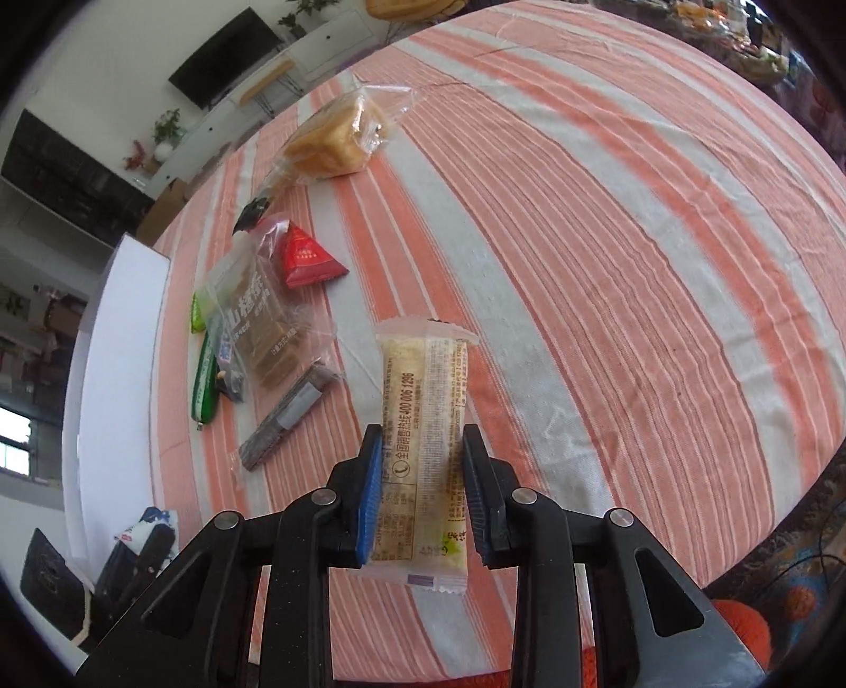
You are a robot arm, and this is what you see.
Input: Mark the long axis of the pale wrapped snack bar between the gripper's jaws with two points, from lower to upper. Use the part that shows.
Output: column 419, row 593 and column 425, row 319
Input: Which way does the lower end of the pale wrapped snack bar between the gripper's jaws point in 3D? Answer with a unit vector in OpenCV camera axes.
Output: [-0.02, 0.94, -0.35]
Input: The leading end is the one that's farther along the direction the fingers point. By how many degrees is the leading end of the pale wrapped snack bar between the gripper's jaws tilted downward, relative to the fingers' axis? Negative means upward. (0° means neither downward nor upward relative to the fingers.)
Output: -56
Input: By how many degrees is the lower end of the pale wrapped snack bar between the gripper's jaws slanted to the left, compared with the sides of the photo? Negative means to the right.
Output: 1
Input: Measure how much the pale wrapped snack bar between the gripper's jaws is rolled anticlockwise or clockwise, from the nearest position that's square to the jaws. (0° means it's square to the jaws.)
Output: Clockwise by 1°
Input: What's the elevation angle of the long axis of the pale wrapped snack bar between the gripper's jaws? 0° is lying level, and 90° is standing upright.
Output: 1°
